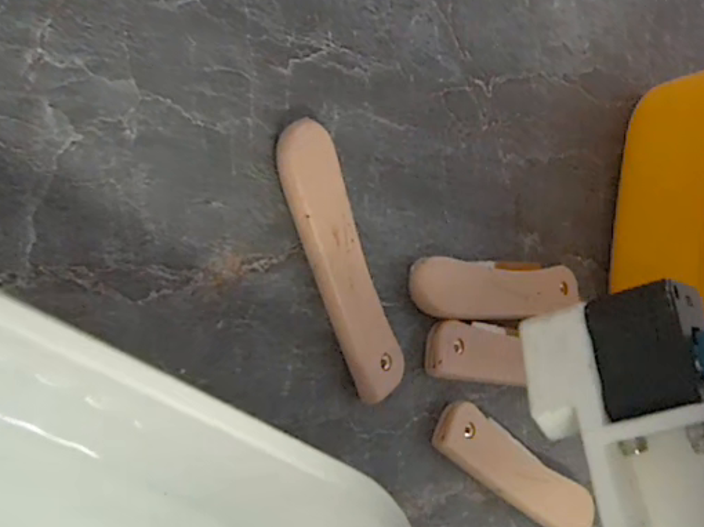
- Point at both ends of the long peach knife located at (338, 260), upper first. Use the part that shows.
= (293, 122) and (383, 400)
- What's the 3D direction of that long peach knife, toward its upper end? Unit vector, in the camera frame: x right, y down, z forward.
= x=-0.32, y=-0.92, z=-0.23
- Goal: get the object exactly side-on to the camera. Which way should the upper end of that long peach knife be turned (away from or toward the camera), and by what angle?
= turn it 13° away from the camera
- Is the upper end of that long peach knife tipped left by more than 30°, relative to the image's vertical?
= no
